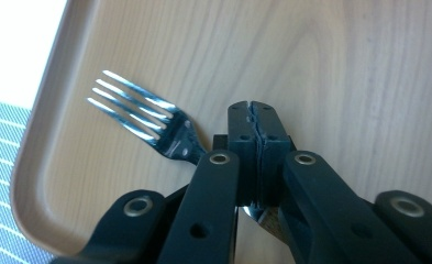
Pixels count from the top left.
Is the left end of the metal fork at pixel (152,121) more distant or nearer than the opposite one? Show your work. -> Ends: left (96,79); right (202,157)
Axis, right to left (right, down, forward): x=-0.77, y=-0.52, z=0.37
Result: more distant
